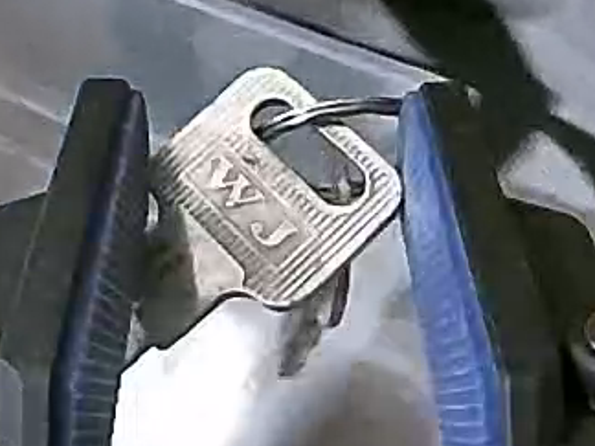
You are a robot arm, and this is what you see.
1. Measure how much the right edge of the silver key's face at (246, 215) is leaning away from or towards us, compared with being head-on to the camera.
0 degrees
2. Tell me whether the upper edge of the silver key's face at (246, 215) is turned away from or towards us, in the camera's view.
Away
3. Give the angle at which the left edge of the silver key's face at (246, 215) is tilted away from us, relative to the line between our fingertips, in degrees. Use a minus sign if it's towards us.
-1
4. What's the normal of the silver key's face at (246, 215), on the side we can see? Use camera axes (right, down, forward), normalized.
x=0.04, y=-0.26, z=-0.96
